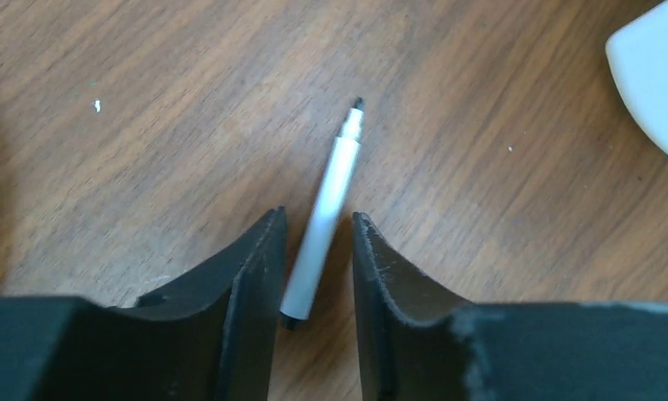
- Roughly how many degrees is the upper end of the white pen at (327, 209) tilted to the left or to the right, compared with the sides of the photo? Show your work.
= Ends: upper (362, 99); lower (288, 328)
Result: 18 degrees right
